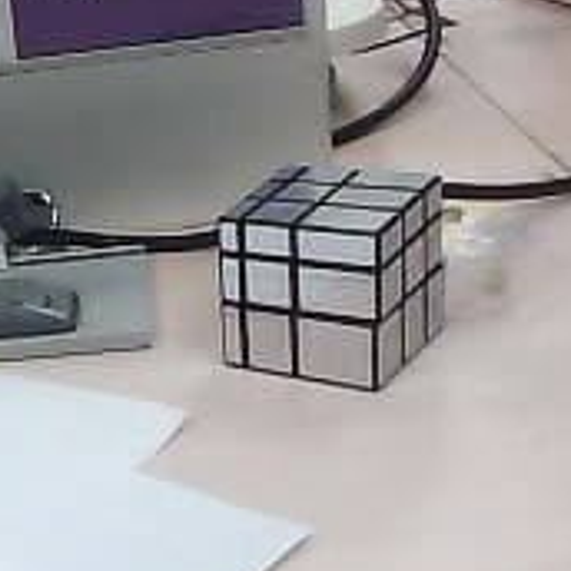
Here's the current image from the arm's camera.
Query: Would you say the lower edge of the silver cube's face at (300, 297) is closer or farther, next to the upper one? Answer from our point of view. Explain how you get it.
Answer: Normal (right, down, forward): x=-0.53, y=0.28, z=-0.80
Result: farther
